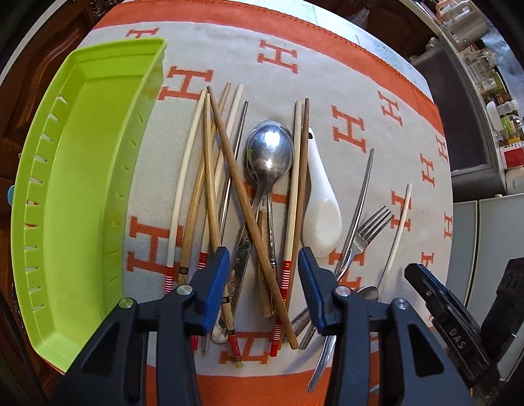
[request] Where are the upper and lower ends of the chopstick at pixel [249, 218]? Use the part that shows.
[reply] [208, 86] and [296, 348]
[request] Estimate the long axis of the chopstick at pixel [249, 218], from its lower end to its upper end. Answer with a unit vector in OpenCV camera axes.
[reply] (-0.32, -0.94, 0.08)
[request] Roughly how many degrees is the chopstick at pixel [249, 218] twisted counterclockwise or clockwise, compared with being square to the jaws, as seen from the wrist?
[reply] counterclockwise by 20°
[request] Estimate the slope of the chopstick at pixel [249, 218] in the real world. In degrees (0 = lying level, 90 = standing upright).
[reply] 4°
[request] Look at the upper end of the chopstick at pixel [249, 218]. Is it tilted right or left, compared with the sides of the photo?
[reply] left
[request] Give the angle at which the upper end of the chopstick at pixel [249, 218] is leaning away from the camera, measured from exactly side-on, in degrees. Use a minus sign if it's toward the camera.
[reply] 2
